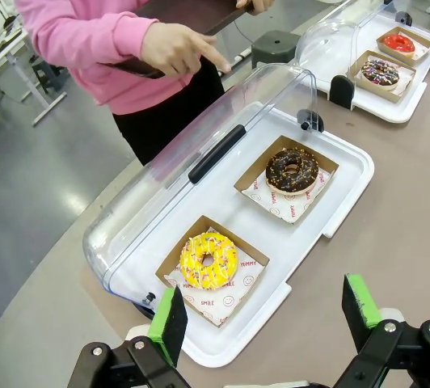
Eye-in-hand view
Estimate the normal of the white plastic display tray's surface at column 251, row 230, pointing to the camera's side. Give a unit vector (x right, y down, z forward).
x=-0.26, y=-0.49, z=-0.83
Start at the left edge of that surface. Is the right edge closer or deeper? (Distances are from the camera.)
Closer.
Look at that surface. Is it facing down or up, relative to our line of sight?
Up.
